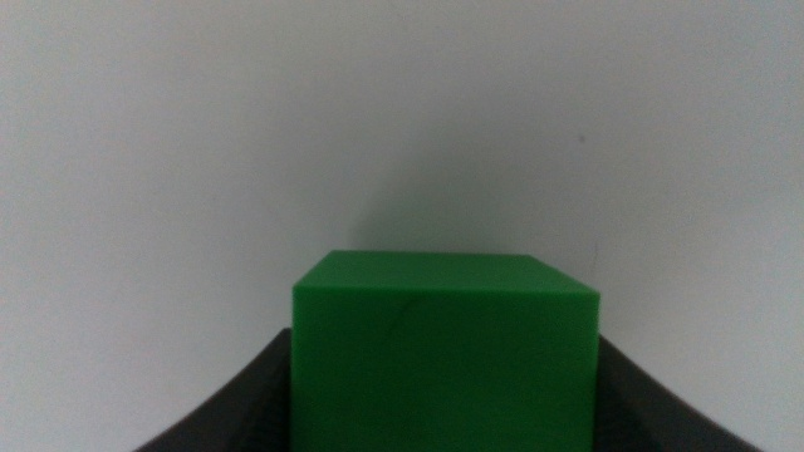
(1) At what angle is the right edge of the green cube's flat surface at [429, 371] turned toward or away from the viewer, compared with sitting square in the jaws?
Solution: Toward by 1 degree.
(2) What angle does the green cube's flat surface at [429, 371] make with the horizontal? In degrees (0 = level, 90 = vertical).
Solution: 4 degrees.
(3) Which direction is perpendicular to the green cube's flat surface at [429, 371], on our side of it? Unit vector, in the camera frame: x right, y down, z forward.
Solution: (-0.02, 0.03, -1.00)
